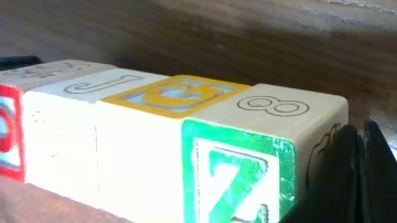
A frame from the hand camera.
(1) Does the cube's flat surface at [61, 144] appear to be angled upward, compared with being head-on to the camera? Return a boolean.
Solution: false
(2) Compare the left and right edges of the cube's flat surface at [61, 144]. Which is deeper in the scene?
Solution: left
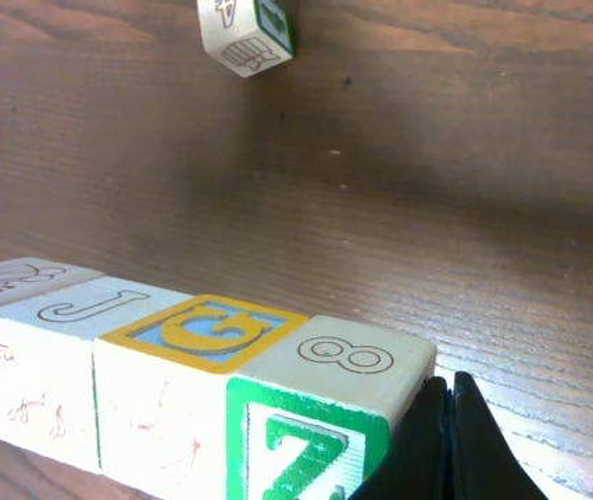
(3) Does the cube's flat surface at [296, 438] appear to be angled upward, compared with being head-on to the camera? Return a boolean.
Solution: false
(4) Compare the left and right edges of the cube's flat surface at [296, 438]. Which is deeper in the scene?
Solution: left
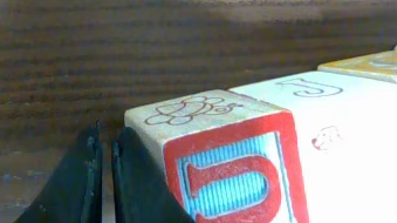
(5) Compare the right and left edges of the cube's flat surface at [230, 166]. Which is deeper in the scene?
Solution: right
